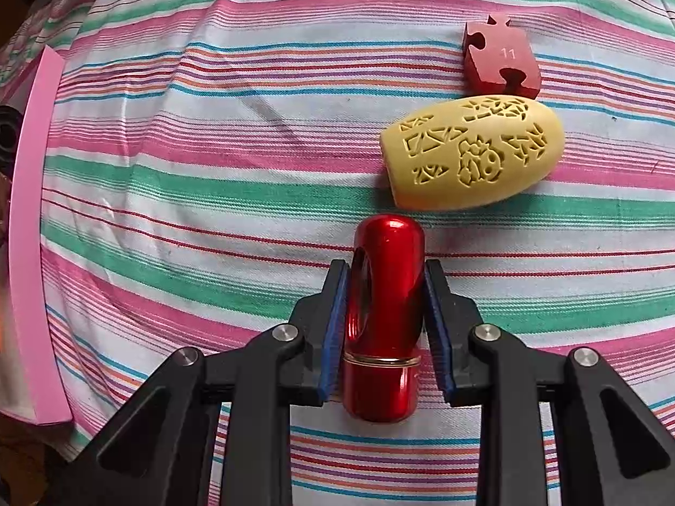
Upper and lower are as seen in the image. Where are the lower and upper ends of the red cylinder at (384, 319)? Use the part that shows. (377, 422) and (391, 215)
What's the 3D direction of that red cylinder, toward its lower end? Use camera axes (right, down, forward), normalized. [-0.10, 0.99, -0.13]
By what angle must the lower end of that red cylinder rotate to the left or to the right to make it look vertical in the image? turn it 4 degrees to the right
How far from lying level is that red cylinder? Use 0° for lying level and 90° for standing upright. 3 degrees
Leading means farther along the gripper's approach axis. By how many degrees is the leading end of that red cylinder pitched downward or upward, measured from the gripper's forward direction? 55 degrees upward
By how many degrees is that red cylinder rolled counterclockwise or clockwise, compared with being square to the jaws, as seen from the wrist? 4 degrees clockwise
